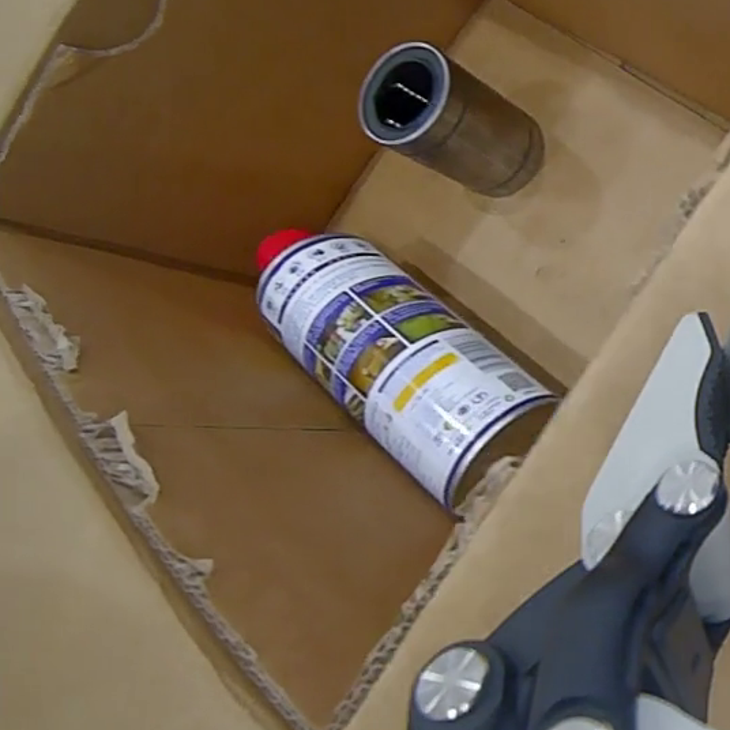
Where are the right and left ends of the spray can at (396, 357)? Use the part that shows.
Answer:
(511, 463) and (269, 236)
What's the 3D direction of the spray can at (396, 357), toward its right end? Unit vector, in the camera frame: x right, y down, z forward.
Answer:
x=0.49, y=0.56, z=-0.66
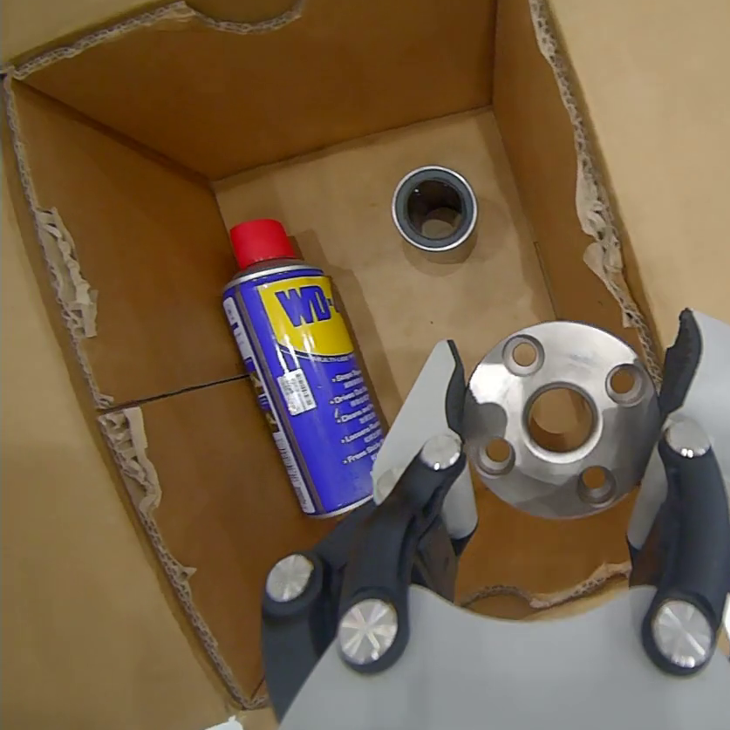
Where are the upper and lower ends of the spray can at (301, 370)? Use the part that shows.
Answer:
(253, 220) and (349, 510)
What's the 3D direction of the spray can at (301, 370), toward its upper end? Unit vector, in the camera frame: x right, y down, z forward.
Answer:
x=-0.29, y=-0.96, z=0.00
